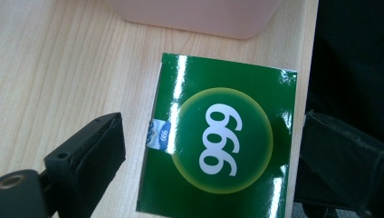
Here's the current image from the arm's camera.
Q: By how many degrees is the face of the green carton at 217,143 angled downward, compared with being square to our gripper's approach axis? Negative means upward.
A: -25
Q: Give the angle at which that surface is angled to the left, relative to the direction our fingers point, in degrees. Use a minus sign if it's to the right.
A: 1
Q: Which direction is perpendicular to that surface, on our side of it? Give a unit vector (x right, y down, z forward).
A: [-0.01, -0.14, -0.99]
